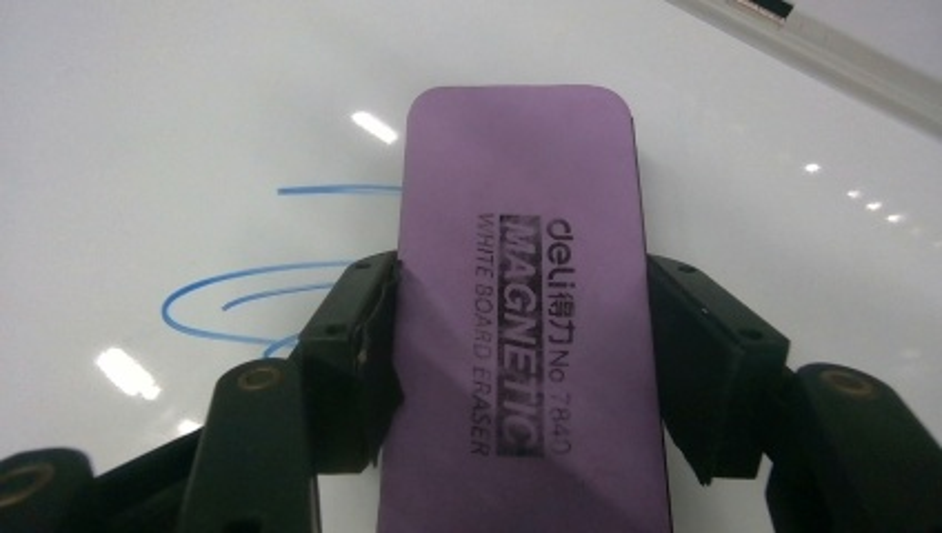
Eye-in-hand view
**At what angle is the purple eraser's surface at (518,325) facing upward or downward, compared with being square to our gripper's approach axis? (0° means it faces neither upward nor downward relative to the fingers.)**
33 deg upward

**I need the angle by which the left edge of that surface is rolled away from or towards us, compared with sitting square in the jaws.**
3 deg away from us

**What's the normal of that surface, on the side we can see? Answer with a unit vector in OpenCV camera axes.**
x=-0.05, y=-0.25, z=-0.97

